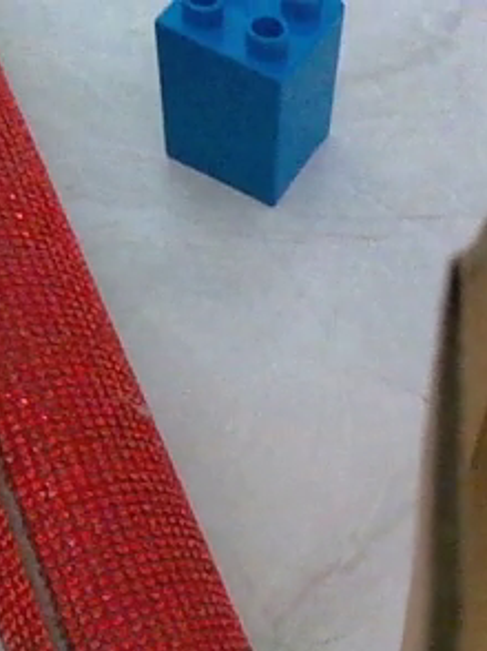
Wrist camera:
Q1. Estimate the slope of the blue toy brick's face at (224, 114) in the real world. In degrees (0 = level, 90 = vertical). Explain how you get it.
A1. Normal (right, down, forward): [-0.47, 0.71, -0.53]
Up: [0.02, -0.59, -0.81]
Result: 90 deg.

